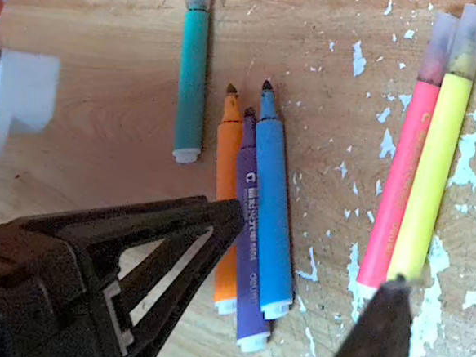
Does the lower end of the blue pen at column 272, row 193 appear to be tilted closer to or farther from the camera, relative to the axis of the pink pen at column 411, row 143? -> closer to the camera
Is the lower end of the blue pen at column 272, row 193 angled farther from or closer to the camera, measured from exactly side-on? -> closer to the camera
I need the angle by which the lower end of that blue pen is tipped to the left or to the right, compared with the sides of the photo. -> to the right by 3°
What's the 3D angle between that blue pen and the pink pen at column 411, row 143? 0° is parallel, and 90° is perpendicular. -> 33°
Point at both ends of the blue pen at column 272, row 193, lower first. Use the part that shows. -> column 278, row 318 and column 267, row 80
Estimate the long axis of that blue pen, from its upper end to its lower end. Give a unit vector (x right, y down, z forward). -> x=0.08, y=0.95, z=-0.30
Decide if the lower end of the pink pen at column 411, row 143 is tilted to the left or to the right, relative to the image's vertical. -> to the left
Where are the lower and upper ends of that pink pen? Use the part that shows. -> column 368, row 292 and column 447, row 14
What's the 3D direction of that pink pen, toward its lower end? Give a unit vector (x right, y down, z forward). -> x=-0.28, y=0.95, z=0.14
